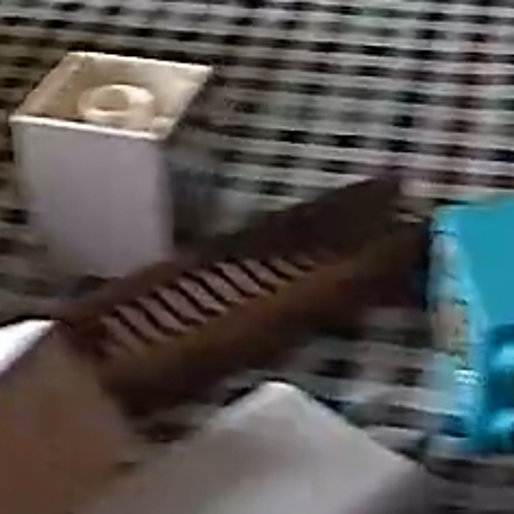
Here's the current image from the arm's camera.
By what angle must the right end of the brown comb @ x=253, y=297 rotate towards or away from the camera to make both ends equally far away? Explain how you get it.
Ends: right x=422, y=212; left x=83, y=378
Axis, left to right (right, down, forward): x=0.82, y=-0.40, z=0.42
Result: turn it towards the camera by 24 deg
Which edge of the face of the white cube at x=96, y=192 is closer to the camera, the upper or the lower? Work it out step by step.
Normal (right, down, forward): x=-0.30, y=0.54, z=-0.79
Result: the upper edge
